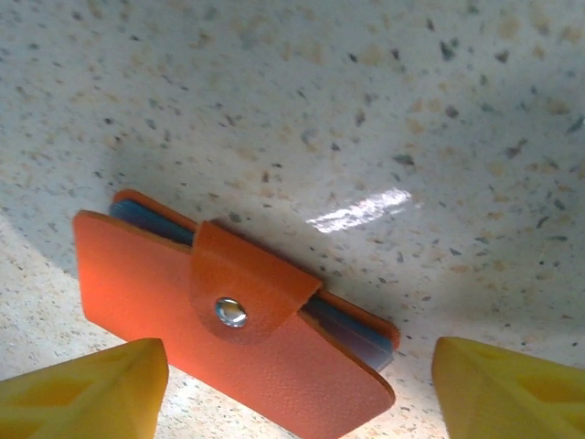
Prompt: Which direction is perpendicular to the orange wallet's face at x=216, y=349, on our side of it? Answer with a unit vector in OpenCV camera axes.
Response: [-0.34, 0.55, -0.77]

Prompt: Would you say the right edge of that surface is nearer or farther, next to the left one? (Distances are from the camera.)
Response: nearer

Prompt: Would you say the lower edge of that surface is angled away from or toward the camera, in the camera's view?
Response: away

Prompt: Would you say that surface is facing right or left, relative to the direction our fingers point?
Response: left

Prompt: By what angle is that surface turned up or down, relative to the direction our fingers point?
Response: 9 deg down

